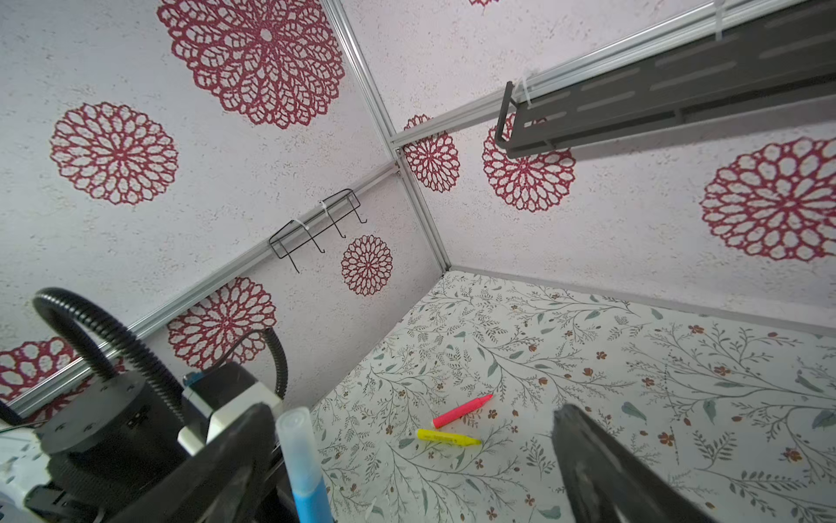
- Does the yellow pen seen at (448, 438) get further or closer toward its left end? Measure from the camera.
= Further
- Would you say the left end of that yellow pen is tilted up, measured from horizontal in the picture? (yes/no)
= Yes
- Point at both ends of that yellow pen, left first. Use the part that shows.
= (416, 433) and (481, 443)
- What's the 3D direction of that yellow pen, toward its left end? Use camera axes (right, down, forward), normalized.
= [-0.86, 0.15, 0.48]
